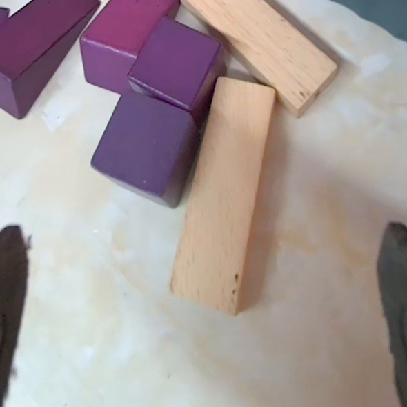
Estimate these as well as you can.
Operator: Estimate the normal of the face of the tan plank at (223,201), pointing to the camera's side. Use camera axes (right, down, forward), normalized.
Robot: x=-0.13, y=-0.13, z=-0.98
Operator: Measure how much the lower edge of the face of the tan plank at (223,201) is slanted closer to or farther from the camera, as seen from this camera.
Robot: 8 degrees closer
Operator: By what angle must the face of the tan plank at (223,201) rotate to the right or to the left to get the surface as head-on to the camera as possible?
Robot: turn it 5 degrees right
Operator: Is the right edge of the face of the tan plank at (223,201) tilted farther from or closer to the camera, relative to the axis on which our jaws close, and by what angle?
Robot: 8 degrees closer
